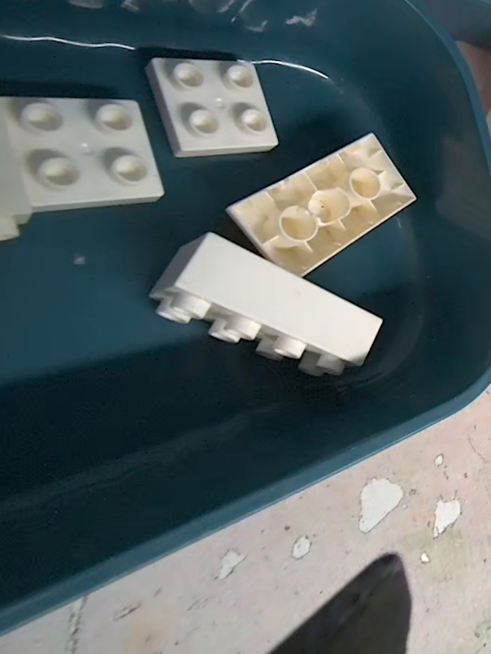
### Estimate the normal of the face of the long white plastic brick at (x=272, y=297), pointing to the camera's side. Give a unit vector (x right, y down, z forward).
(0.25, -0.03, -0.97)

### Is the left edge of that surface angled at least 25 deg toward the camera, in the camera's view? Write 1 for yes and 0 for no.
0

